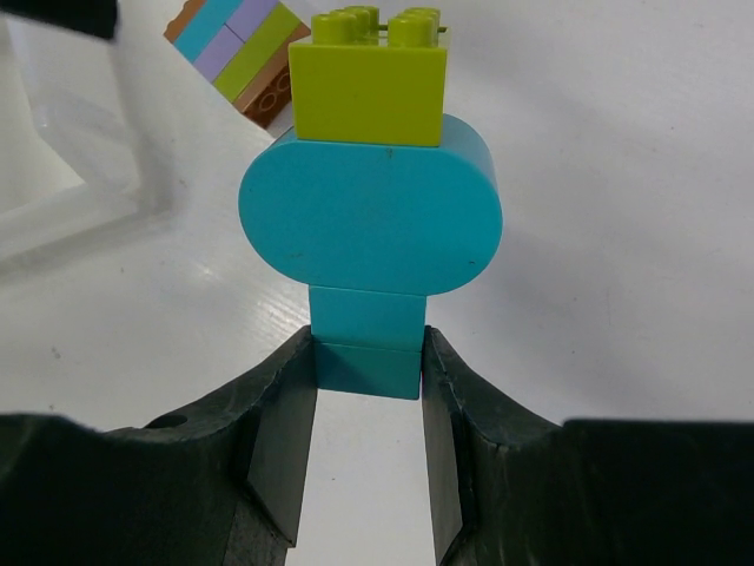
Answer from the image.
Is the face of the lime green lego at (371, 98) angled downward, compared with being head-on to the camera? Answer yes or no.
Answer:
yes
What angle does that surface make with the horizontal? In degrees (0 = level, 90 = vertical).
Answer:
32 degrees
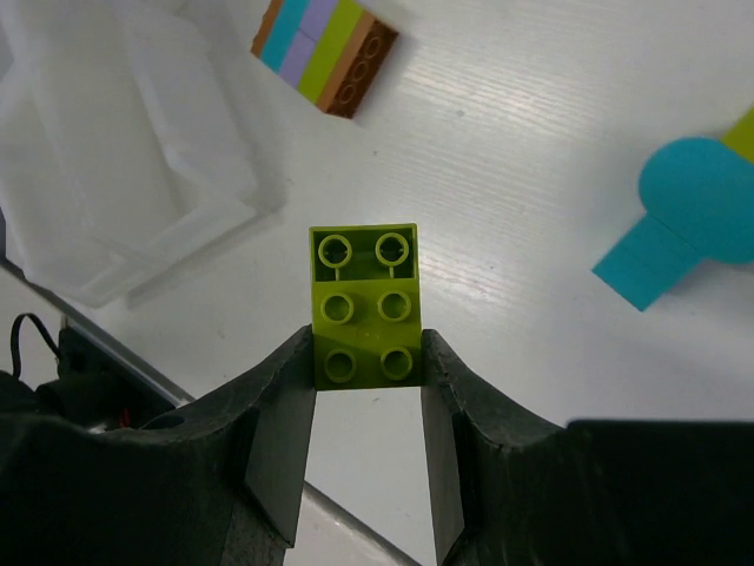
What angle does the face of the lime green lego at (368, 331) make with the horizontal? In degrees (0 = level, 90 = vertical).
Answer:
29 degrees
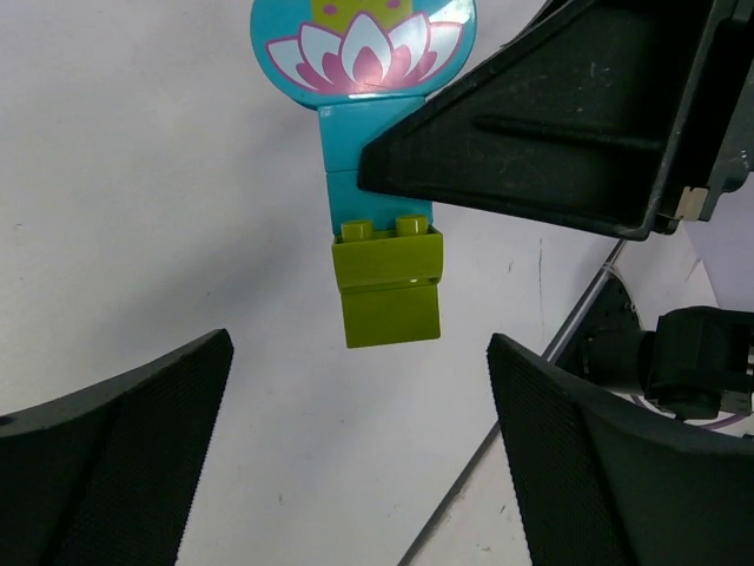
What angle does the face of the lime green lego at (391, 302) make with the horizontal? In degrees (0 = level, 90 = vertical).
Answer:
42 degrees
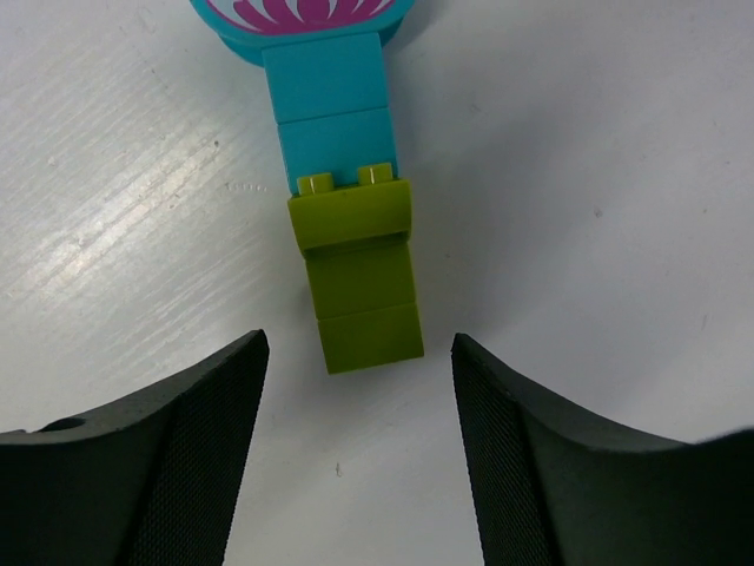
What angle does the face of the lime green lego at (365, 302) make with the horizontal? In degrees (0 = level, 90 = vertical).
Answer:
2 degrees
